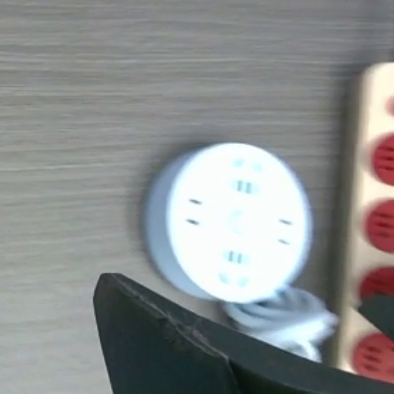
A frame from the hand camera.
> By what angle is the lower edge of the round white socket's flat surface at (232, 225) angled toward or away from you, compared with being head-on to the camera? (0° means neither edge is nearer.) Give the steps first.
Normal (right, down, forward): x=0.58, y=-0.09, z=-0.81
Result: 3 degrees toward me
